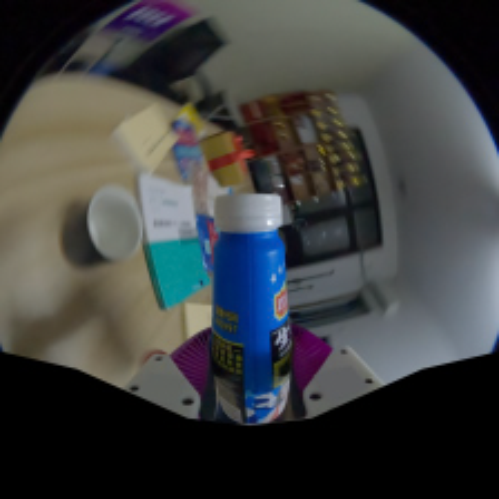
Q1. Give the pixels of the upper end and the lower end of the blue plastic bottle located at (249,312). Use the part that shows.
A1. (243,195) and (256,423)

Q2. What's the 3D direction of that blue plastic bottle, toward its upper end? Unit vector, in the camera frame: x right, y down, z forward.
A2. x=-0.05, y=-1.00, z=-0.05

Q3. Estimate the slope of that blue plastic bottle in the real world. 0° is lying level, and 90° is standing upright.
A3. 9°

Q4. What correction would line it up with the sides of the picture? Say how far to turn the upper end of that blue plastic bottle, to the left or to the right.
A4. turn it to the right by 3°

